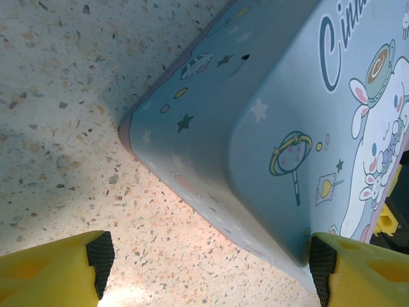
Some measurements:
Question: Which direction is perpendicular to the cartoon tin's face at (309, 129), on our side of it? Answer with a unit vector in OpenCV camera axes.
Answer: (0.61, 0.16, -0.77)

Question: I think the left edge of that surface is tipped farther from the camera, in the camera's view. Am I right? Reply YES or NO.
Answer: NO

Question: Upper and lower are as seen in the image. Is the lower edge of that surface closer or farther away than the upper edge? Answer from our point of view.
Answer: farther away

